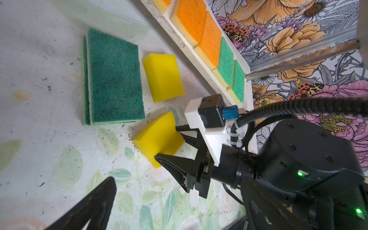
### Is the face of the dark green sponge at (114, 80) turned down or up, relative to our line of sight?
Up

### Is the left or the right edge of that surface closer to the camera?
Left

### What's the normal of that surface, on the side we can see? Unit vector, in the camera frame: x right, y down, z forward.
[0.73, -0.14, -0.67]

